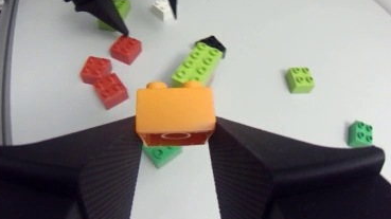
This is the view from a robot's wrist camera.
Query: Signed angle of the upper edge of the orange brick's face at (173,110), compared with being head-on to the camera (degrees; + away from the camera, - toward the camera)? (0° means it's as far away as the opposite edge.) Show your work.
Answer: Normal (right, down, forward): (0.06, -0.37, -0.93)
Result: 22
